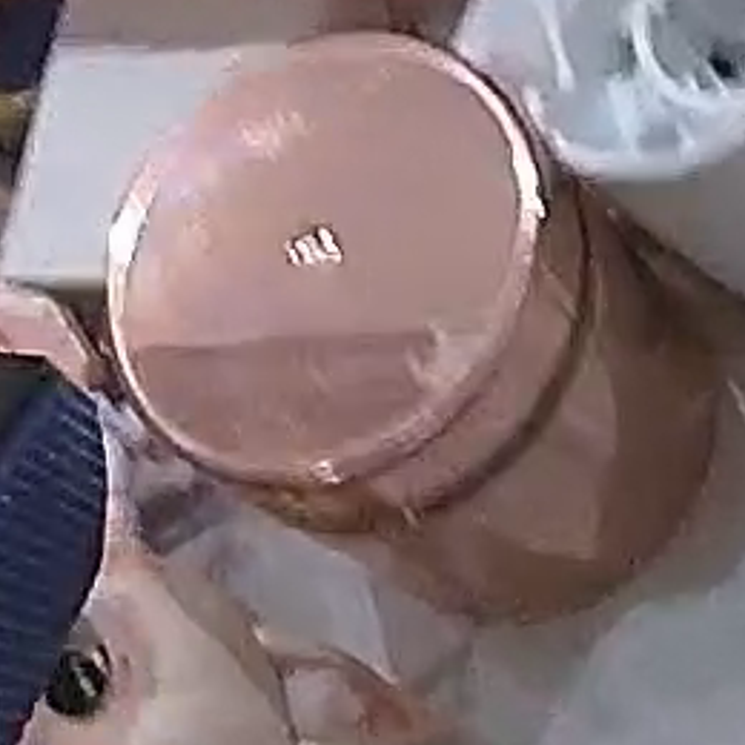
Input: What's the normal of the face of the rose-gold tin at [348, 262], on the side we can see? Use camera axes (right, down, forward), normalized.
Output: (-0.44, -0.30, -0.85)
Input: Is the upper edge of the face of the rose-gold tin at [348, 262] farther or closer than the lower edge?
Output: Farther.
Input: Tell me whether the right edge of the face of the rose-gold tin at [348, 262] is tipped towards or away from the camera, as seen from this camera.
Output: Towards the camera.
